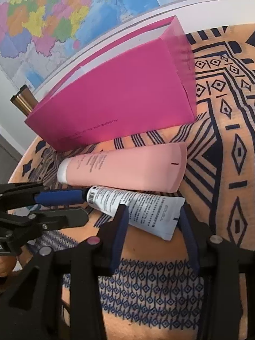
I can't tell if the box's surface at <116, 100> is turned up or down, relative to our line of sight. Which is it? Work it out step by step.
Normal (right, down, forward): (-0.25, 0.86, -0.45)
Result: Down.
